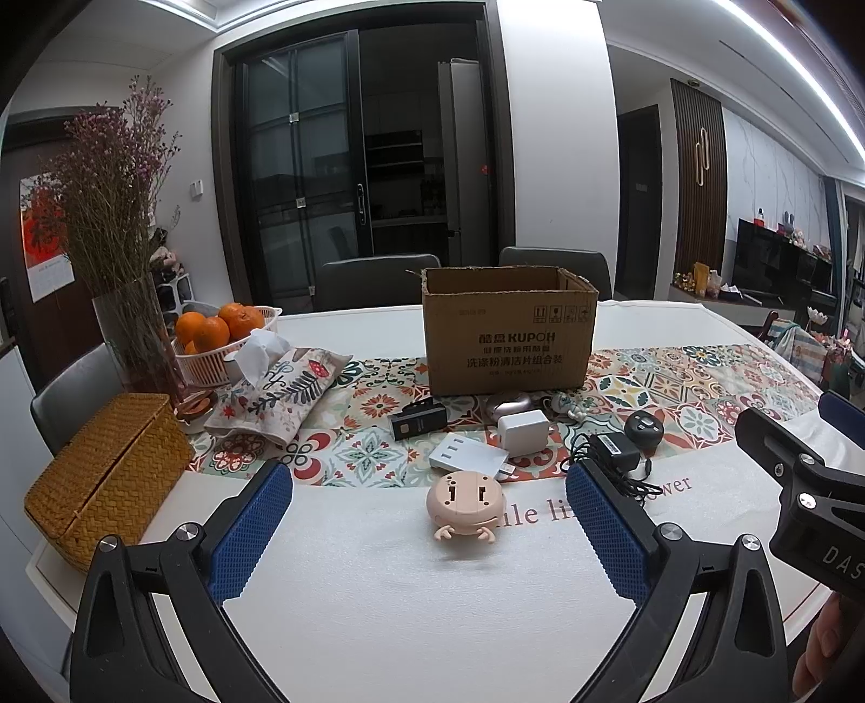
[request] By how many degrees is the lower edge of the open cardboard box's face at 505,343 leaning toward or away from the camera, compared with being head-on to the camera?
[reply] away from the camera by 27 degrees
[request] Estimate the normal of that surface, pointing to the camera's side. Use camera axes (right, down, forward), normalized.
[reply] x=0.02, y=0.46, z=-0.89
